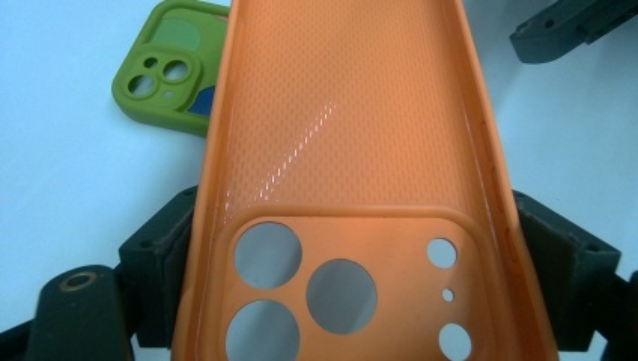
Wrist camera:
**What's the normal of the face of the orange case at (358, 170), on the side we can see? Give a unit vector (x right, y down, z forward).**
x=0.03, y=-0.41, z=-0.91

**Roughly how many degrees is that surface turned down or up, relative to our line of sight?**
Up by 26°.

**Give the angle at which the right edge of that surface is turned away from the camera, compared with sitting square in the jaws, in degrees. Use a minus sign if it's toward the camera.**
2

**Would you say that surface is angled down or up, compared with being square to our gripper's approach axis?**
Up.

